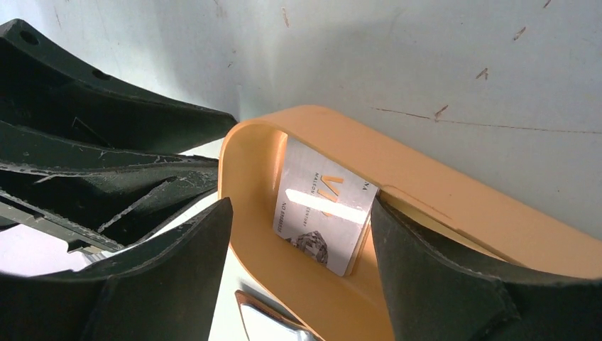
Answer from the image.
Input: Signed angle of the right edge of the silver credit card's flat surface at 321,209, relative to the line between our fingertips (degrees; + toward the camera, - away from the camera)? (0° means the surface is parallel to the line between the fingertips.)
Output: 33
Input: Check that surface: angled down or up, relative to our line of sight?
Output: down
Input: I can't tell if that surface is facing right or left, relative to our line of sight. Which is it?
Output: left
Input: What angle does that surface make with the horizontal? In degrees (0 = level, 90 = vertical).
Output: 5 deg
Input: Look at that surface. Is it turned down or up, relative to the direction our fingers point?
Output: up
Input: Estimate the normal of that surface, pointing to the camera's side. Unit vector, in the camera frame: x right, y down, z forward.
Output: x=-0.55, y=0.38, z=-0.74
